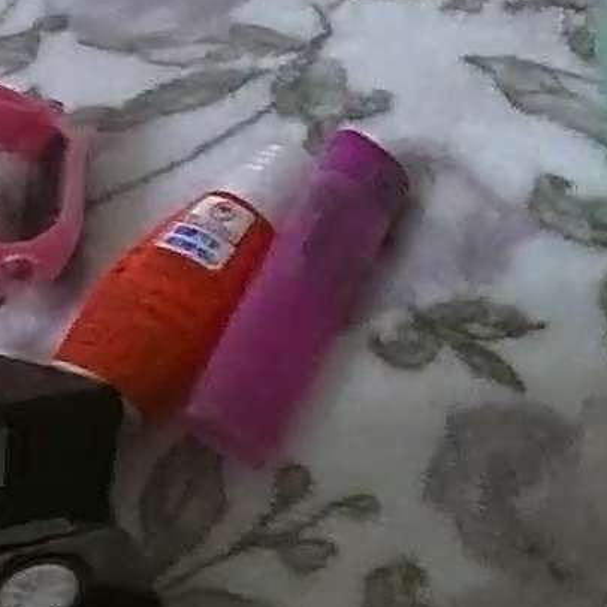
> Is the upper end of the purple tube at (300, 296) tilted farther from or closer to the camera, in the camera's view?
Farther from the camera.
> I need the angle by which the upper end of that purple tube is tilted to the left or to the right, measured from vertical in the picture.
To the right by 28 degrees.
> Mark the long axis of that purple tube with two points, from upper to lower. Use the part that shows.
(383, 143) and (219, 452)
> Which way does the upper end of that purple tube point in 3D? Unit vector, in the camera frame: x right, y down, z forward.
(0.39, -0.76, 0.53)
